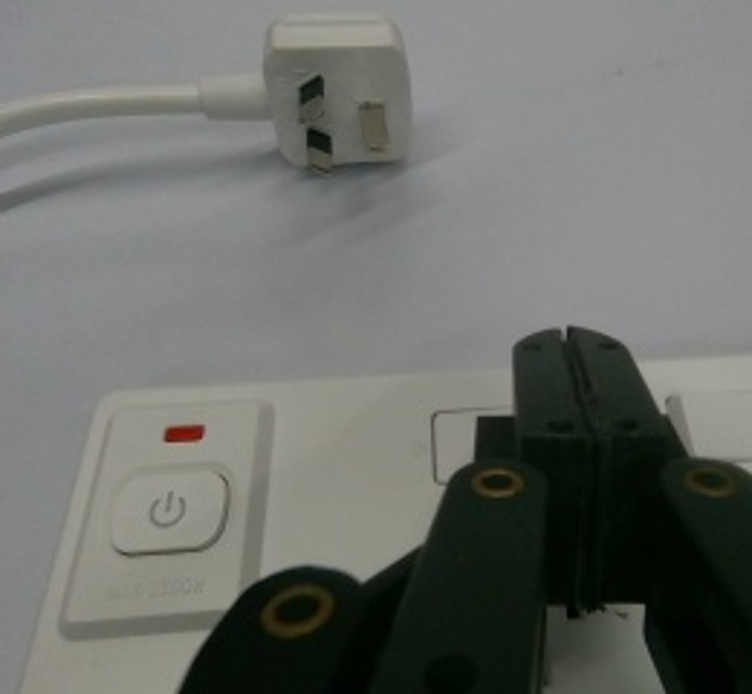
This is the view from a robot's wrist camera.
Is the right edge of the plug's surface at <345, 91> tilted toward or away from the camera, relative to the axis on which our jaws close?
away
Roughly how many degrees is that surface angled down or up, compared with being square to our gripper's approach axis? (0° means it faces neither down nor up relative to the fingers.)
down by 29°
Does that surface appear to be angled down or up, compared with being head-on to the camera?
down
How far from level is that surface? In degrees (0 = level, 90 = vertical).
77°
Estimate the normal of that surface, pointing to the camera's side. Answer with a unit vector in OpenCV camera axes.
x=0.09, y=0.71, z=-0.70
